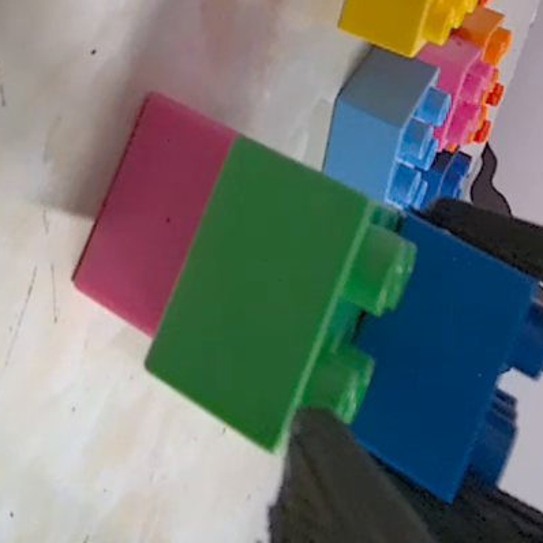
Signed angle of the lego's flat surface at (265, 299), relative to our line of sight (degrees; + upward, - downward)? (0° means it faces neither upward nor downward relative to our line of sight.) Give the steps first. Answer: Normal (right, down, forward): x=-0.12, y=0.09, z=-0.99
Result: -7
